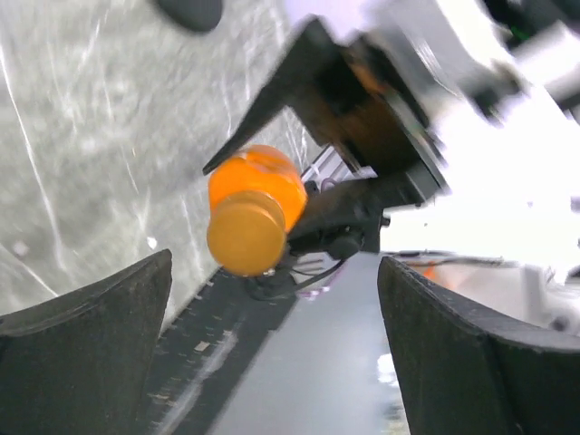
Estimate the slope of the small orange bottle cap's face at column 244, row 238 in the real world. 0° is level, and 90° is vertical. 59°
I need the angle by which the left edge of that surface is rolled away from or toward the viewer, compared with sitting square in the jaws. 1° toward
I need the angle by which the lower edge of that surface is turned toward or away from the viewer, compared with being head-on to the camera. 25° away
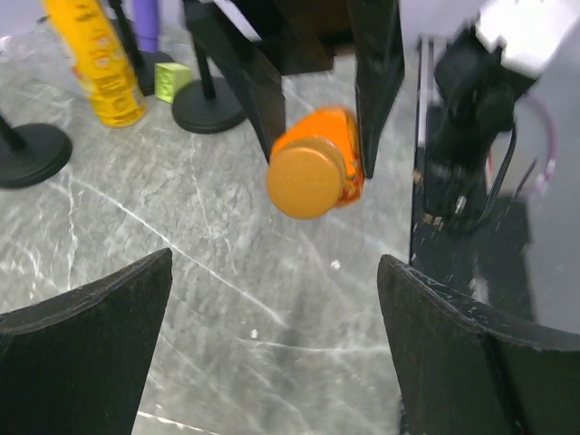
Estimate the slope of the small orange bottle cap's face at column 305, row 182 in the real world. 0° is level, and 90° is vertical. 58°
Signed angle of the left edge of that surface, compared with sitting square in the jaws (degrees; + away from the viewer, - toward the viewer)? 12
